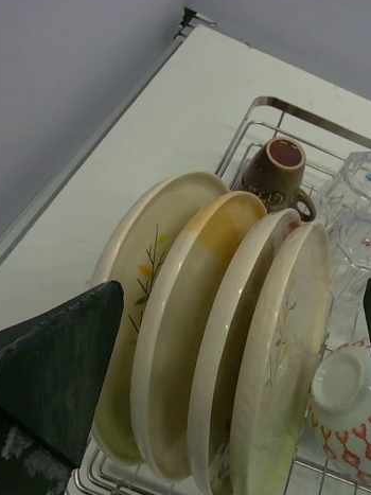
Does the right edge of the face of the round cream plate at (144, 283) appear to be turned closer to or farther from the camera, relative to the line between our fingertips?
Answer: farther
